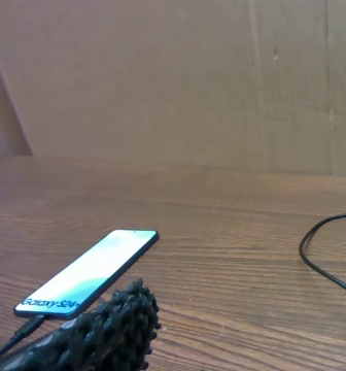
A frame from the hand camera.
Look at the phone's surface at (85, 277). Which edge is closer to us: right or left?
the right edge
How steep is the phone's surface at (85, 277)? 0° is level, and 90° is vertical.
1 degree
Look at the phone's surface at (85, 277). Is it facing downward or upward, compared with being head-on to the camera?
upward
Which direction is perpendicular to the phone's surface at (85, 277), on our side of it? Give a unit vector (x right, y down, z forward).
(-0.23, -0.91, -0.35)
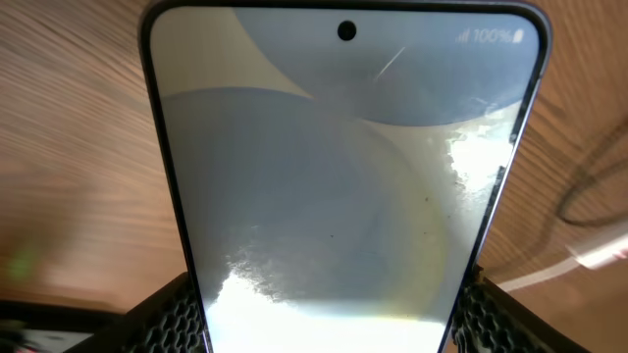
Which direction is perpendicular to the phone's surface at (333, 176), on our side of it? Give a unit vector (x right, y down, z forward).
(-0.02, 0.48, -0.88)
